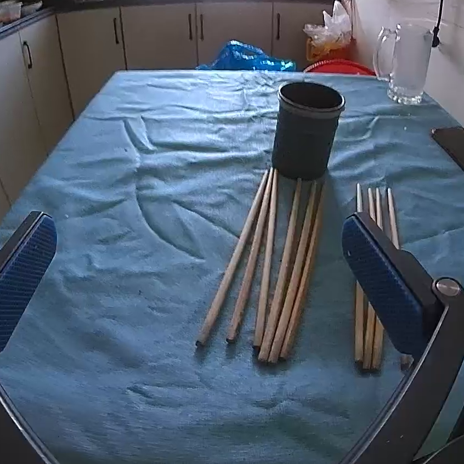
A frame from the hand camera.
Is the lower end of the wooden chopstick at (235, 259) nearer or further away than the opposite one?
Nearer
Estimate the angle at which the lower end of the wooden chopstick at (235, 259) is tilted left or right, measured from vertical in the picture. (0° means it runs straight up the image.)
22 degrees left
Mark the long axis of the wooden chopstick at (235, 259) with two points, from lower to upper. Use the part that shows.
(198, 346) and (268, 169)
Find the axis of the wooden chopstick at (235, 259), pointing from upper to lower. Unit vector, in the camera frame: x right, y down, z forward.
x=-0.28, y=0.68, z=-0.68
